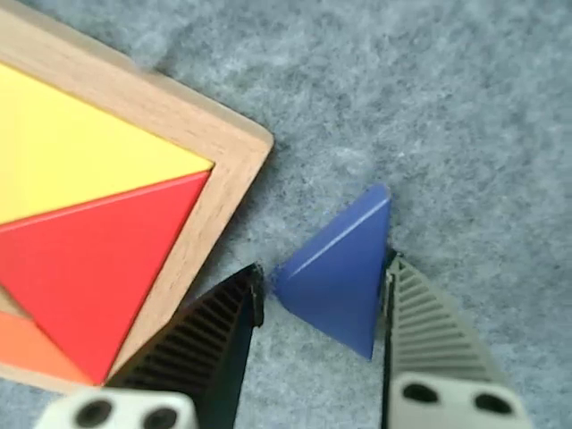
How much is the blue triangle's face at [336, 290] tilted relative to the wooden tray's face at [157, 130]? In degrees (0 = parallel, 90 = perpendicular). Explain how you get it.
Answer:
Normal (right, down, forward): x=0.00, y=0.54, z=-0.84
Other normal: x=0.02, y=0.55, z=-0.84
Result: 1°
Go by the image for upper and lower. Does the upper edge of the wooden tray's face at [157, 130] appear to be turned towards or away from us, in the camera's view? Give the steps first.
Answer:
Normal (right, down, forward): x=0.02, y=0.55, z=-0.84
Result: Towards
